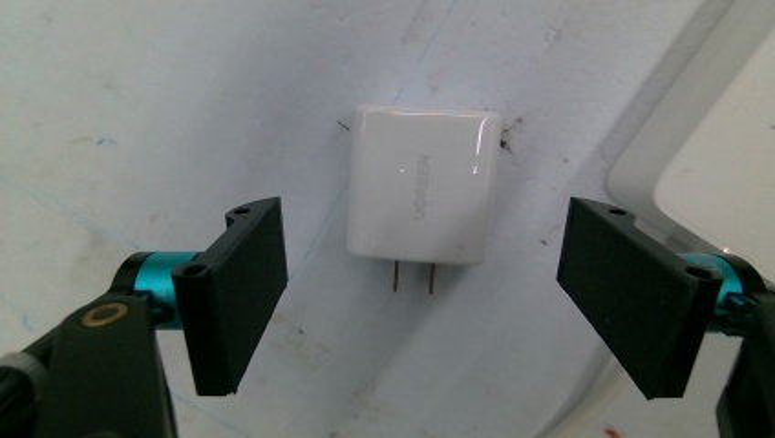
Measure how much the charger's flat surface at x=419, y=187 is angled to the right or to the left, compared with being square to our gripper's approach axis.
4° left
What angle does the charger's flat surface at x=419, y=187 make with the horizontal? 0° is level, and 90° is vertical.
1°
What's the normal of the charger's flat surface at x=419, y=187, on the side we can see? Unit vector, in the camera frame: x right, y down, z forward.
(-0.07, 0.21, -0.97)
